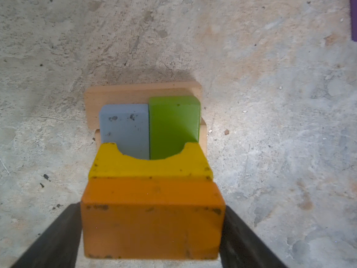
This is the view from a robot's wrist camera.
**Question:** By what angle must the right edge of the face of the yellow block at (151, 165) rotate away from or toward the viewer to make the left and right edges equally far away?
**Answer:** turn it 1° toward the viewer

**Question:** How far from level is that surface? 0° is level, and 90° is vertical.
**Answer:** 89°

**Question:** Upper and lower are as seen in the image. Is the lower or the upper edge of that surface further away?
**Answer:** upper

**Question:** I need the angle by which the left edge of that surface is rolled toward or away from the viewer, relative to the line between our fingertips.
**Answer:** 0°

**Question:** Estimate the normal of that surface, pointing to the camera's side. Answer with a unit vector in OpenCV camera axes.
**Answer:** (0.06, -0.89, -0.45)

